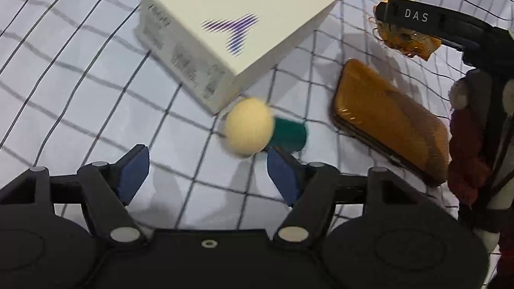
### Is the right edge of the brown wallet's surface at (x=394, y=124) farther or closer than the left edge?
Farther

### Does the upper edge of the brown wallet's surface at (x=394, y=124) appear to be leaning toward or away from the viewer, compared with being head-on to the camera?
Away from the viewer

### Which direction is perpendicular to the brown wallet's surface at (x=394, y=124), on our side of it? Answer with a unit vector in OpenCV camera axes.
[0.29, -0.35, -0.89]

